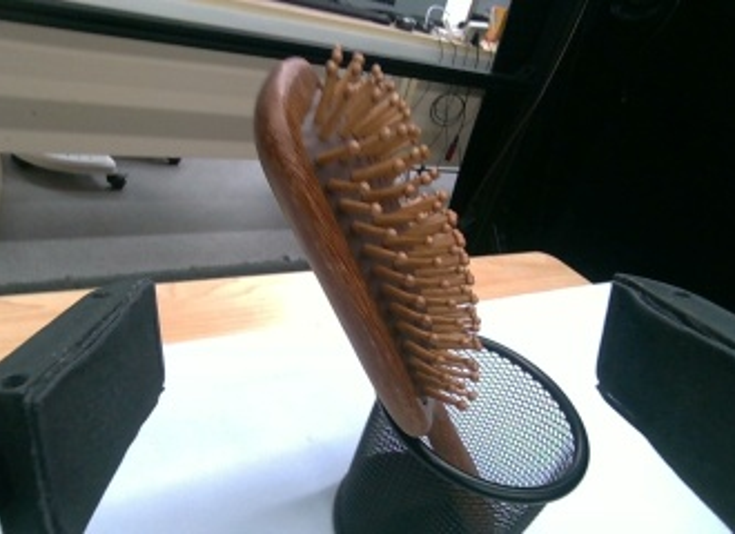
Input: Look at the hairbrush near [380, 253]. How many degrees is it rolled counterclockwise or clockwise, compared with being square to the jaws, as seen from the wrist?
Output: 22° counterclockwise.
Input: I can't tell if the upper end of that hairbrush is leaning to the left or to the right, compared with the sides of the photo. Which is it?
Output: To the left.
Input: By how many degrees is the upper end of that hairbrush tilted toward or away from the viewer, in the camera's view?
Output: 28° toward the viewer.
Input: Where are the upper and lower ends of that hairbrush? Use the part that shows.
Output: [301, 52] and [458, 456]
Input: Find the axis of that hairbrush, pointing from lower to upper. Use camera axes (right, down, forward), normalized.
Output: x=-0.34, y=-0.85, z=-0.41
